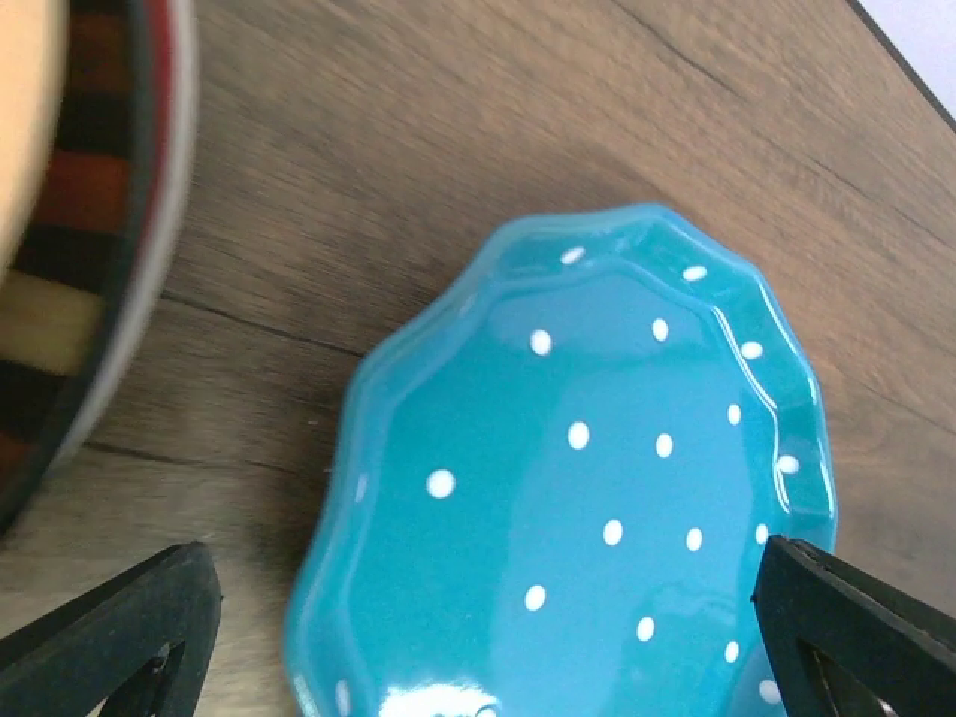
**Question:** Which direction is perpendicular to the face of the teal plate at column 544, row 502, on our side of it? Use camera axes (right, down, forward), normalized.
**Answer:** [0.52, 0.00, -0.86]

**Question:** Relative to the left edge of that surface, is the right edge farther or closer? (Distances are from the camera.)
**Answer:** farther

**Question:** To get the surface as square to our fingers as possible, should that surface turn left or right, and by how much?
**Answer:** turn it 35° left

